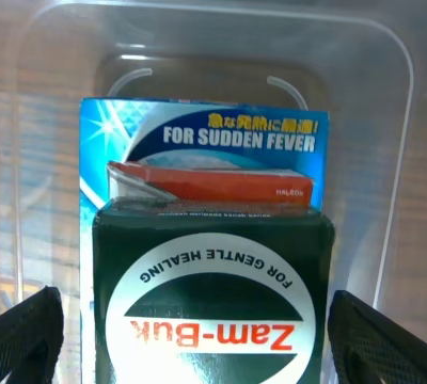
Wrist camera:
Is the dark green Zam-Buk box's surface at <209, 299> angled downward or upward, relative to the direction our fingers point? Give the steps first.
Normal (right, down, forward): x=0.08, y=0.06, z=-0.99
Fingers: x=-0.04, y=-0.42, z=0.91
Result: Up
